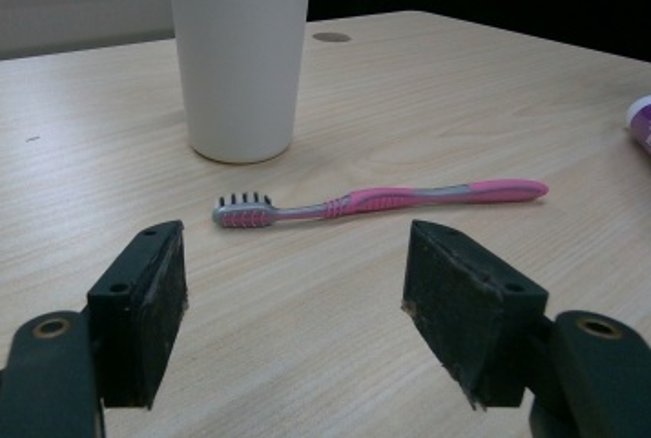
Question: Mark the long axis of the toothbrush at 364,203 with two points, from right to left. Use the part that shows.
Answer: 547,184 and 212,219

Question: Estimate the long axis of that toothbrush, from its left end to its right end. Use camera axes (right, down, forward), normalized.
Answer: x=0.94, y=-0.11, z=0.32

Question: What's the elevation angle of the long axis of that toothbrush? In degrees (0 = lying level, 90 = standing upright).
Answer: 0°

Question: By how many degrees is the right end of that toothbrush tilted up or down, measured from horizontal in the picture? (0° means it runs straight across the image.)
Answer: 6° up

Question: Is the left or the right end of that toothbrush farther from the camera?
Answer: right

